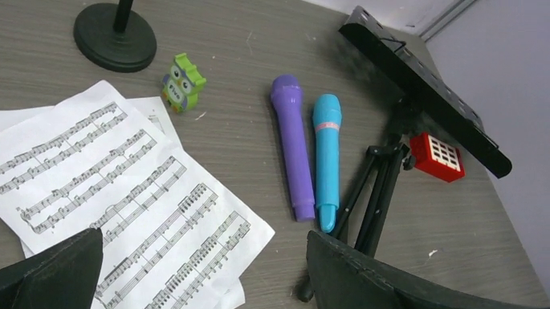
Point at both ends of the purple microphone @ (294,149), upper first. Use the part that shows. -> (282,75) and (306,220)
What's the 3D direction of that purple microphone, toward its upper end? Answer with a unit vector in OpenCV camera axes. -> [-0.14, -0.90, 0.41]
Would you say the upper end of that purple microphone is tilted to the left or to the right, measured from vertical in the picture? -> Left
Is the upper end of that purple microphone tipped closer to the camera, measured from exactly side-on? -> No
